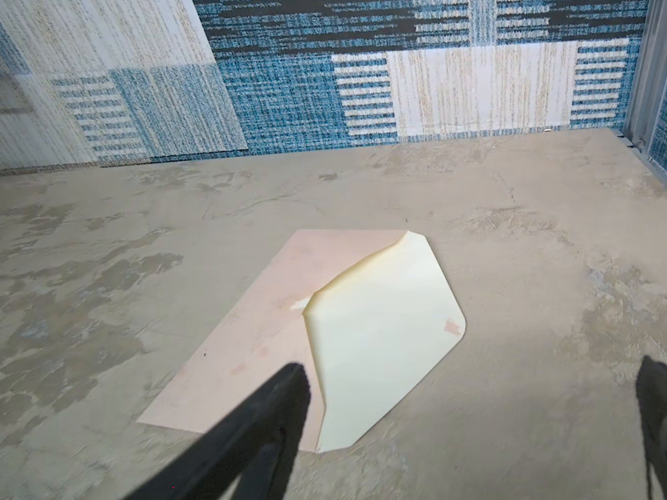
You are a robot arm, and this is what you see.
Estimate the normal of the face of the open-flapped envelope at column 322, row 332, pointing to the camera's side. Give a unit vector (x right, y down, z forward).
[-0.27, -0.73, -0.63]
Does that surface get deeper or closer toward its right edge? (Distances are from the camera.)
closer
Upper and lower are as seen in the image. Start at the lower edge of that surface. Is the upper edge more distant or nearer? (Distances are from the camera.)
more distant
